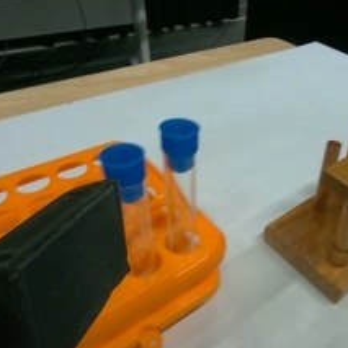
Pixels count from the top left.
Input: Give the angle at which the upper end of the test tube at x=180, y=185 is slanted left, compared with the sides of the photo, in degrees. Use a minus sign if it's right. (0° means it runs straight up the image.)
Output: 2
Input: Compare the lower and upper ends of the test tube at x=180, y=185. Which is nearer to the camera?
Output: upper
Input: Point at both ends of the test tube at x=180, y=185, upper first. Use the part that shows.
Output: x=178, y=118 and x=183, y=252
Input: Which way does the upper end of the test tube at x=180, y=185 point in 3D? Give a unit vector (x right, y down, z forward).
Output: (-0.04, -0.78, -0.62)
